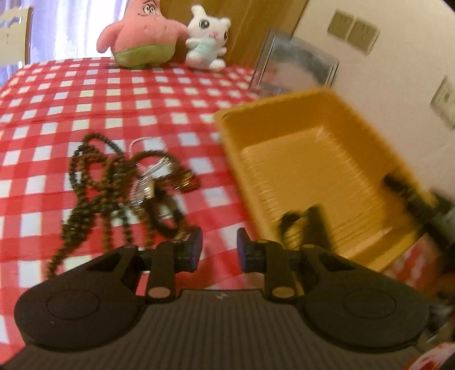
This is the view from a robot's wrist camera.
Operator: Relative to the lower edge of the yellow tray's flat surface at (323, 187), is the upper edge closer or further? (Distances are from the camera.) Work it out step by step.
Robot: Normal (right, down, forward): x=-0.09, y=-0.54, z=-0.83
Result: Further
